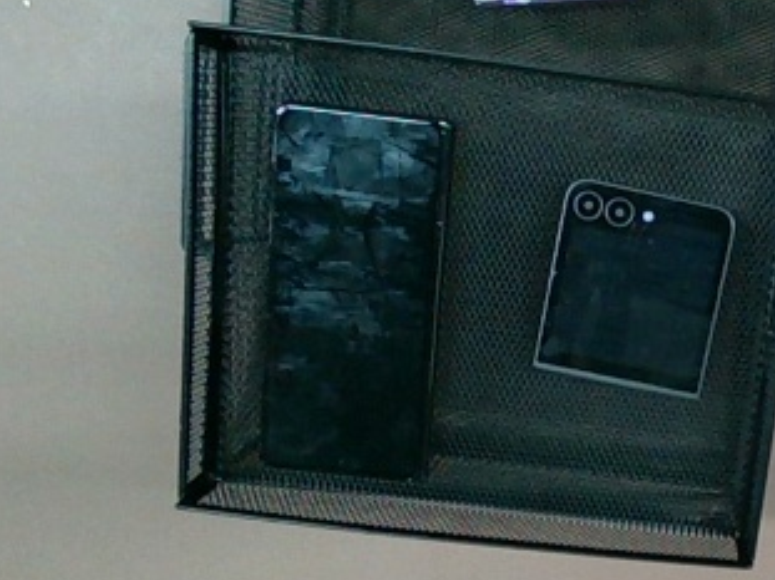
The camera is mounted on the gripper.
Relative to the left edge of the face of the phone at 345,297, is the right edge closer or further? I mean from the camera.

Closer.

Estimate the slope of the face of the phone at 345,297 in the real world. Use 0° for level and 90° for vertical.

3 degrees.

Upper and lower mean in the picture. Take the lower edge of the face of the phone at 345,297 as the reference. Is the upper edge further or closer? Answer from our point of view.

Closer.

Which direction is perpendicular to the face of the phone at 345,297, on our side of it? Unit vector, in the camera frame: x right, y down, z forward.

[-0.31, 0.18, -0.93]

